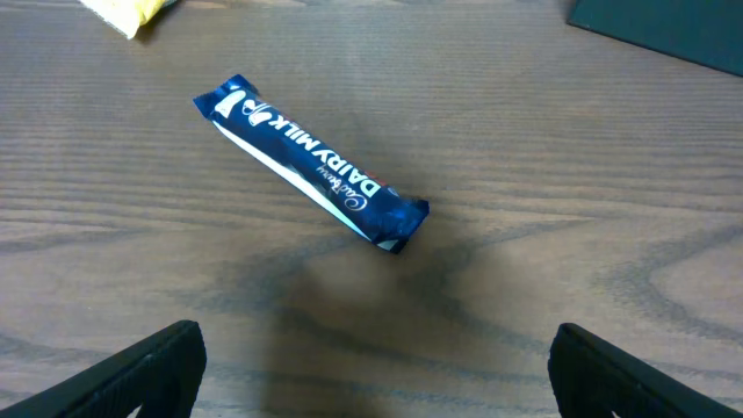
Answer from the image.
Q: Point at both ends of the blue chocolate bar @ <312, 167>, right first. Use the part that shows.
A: <410, 238> and <202, 87>
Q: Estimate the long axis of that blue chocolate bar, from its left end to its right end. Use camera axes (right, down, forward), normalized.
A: (0.78, 0.57, -0.25)
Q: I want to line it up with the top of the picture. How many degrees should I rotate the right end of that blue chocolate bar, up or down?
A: Turn it 36 deg up.
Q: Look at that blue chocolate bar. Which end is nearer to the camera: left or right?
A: Right.
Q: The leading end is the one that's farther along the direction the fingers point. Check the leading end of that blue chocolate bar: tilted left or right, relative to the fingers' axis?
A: Left.
